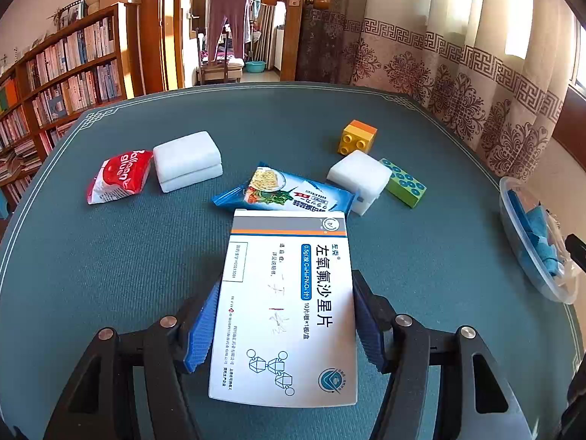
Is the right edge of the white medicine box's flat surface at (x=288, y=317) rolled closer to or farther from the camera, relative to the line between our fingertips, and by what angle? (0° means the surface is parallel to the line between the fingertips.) 1 deg closer.
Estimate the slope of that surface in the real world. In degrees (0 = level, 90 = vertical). 7 deg.
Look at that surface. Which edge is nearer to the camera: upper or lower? Lower.
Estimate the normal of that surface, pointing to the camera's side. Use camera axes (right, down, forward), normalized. [0.01, -0.59, -0.81]
